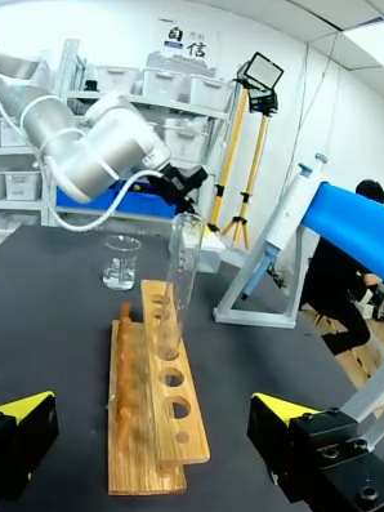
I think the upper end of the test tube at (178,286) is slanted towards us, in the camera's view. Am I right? Yes.
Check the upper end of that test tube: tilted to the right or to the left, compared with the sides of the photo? To the right.
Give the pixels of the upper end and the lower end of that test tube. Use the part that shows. (192,213) and (163,359)
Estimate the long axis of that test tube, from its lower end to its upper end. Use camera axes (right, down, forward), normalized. (0.19, -0.91, -0.38)
